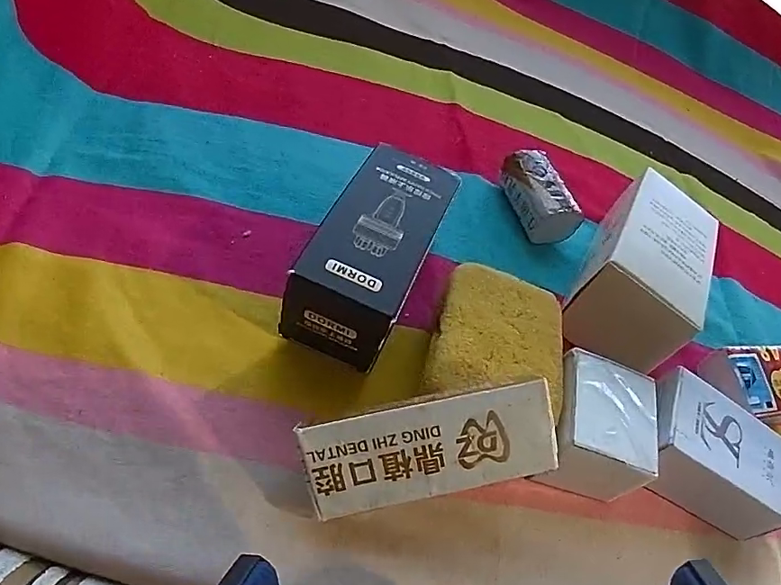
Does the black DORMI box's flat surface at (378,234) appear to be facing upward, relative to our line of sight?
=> yes
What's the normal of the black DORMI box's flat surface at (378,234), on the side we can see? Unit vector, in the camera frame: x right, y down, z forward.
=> [0.26, -0.57, -0.78]
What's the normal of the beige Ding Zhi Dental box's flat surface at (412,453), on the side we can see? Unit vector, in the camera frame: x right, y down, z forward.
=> [0.03, -0.01, -1.00]
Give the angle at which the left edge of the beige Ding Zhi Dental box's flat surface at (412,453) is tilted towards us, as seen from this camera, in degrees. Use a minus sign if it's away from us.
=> 4
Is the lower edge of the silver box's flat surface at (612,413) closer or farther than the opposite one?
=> closer
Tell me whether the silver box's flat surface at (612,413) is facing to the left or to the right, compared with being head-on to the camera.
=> right
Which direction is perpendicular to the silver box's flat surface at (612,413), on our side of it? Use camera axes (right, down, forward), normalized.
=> [0.28, -0.58, -0.76]
